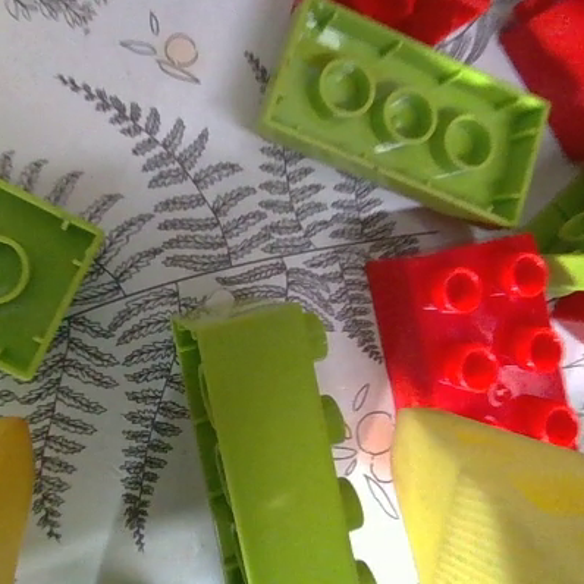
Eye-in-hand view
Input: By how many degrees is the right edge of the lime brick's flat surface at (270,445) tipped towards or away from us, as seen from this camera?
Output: Away by 17 degrees
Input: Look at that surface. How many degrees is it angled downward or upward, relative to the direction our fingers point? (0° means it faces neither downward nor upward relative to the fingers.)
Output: Up by 29 degrees
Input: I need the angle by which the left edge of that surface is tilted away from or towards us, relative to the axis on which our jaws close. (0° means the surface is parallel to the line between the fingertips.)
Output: Towards by 11 degrees
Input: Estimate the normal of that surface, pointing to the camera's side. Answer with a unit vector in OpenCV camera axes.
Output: (0.32, 0.04, -0.95)
